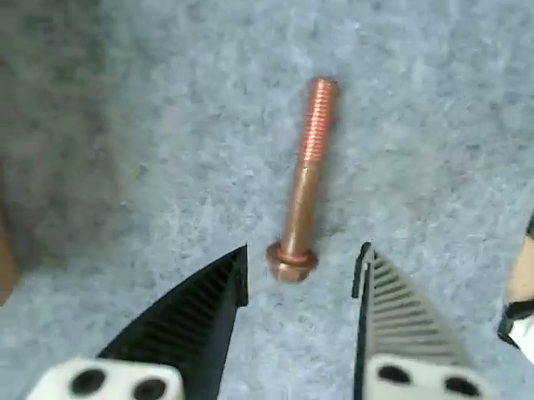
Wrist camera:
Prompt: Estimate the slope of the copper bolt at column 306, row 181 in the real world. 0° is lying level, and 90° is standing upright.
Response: 1°

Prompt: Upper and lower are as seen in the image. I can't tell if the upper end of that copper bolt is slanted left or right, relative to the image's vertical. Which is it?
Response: right

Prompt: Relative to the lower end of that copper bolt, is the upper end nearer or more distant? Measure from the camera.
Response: nearer

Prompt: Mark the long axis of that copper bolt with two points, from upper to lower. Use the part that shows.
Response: column 326, row 77 and column 287, row 282

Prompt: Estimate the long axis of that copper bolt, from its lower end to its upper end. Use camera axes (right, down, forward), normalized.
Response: (0.13, -0.89, -0.43)

